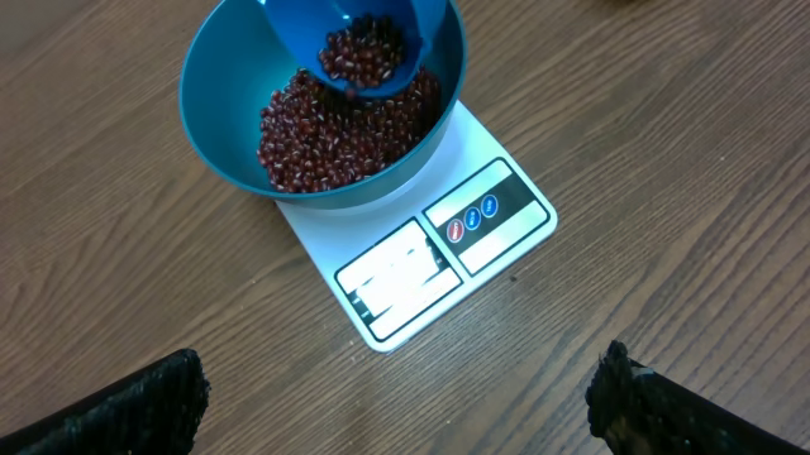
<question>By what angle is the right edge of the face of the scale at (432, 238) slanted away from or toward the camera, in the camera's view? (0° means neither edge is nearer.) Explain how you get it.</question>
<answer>Normal (right, down, forward): x=-0.10, y=-0.26, z=-0.96
Result: 2 degrees toward the camera</answer>
